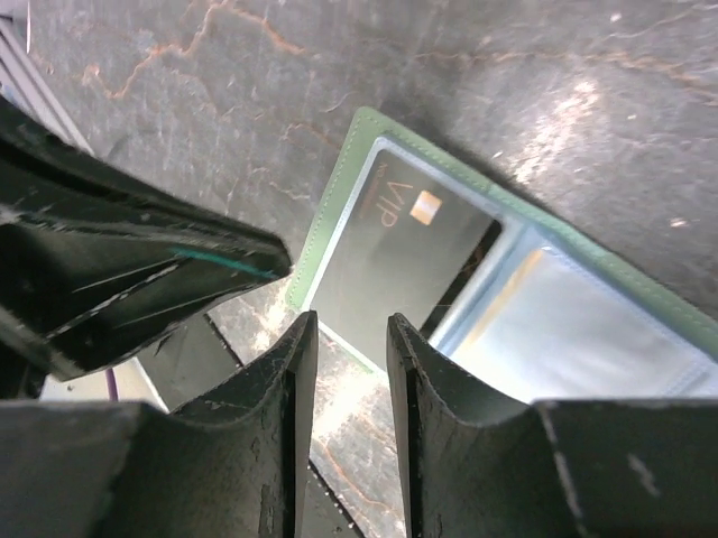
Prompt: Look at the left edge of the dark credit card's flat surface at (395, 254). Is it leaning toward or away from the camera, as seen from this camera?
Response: Away.

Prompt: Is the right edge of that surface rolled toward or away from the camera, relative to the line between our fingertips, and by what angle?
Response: Toward by 40 deg.

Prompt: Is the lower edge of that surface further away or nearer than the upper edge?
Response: Further away.

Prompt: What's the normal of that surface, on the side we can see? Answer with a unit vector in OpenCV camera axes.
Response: (-0.64, 0.18, -0.75)

